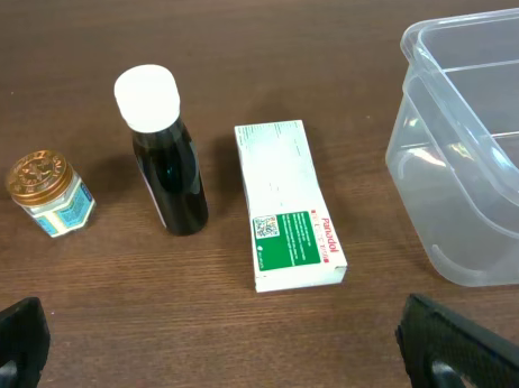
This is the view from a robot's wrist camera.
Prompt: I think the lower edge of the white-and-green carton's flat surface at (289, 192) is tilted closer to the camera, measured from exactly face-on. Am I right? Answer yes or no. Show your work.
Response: Normal (right, down, forward): [-0.03, -0.60, -0.80]
Result: Yes.

